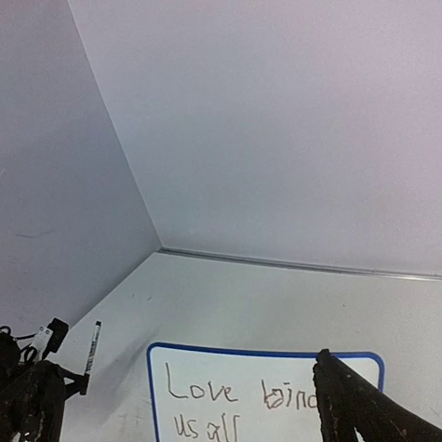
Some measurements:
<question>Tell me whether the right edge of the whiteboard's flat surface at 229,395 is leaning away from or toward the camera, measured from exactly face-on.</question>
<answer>Toward</answer>
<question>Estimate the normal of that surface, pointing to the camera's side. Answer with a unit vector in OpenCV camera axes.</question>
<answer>(-0.41, -0.02, -0.91)</answer>
